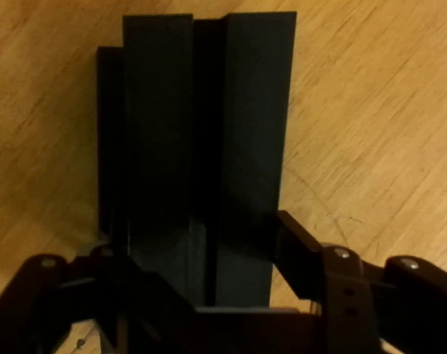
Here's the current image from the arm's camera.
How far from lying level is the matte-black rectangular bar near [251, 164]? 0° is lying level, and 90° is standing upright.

4 deg

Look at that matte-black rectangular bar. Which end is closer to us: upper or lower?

upper

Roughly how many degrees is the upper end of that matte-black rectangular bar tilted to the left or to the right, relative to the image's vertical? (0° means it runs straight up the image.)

right by 5 deg

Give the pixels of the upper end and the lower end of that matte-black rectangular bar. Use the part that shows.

[264, 11] and [239, 308]

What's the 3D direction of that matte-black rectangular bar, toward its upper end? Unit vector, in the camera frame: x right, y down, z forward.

(0.05, -0.95, -0.30)

